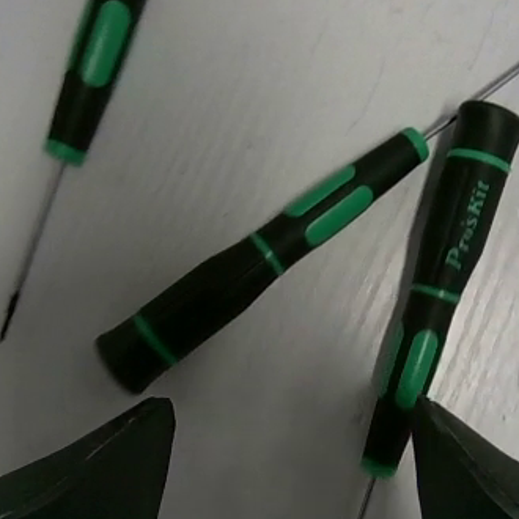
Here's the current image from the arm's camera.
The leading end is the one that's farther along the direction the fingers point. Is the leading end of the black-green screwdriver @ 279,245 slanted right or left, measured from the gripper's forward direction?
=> Right
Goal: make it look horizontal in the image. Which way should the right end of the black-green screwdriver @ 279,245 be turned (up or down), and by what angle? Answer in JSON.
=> {"turn": "down", "degrees": 37}
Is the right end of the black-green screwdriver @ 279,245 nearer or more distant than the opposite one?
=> More distant
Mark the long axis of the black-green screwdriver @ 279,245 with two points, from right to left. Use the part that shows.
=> 454,114 and 109,372
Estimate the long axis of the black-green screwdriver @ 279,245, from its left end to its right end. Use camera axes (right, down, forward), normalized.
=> [0.80, -0.60, 0.10]
